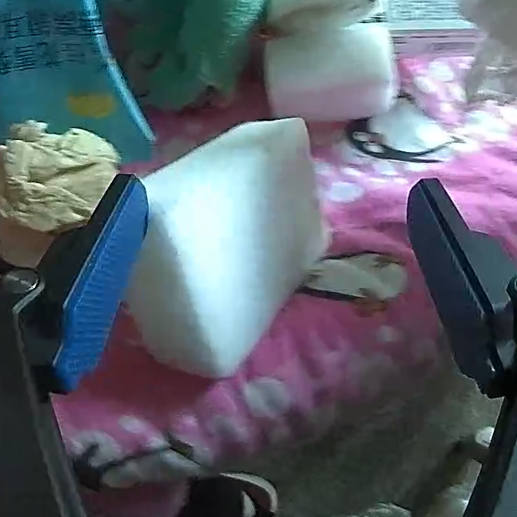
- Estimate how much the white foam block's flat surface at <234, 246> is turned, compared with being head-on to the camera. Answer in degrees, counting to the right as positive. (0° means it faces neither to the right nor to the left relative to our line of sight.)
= 48
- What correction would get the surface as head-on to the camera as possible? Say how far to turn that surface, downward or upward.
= Turn it 7° upward.
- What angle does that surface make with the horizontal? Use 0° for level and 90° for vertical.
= 47°.
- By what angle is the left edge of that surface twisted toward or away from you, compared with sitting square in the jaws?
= 51° toward me.
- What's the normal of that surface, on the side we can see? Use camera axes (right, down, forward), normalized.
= x=0.77, y=0.09, z=-0.63
